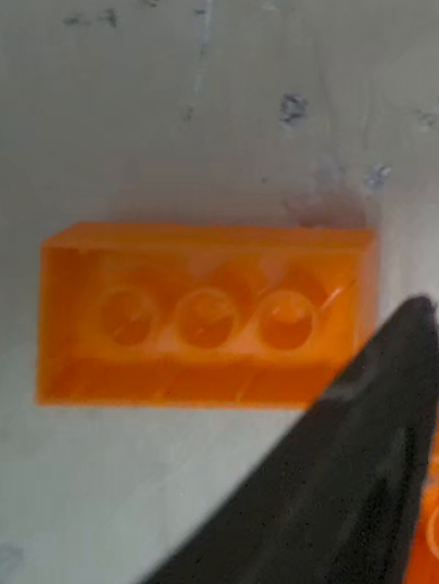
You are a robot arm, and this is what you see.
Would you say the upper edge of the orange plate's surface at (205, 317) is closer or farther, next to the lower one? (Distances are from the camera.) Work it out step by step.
Normal (right, down, forward): x=-0.42, y=0.44, z=-0.80
Result: Closer
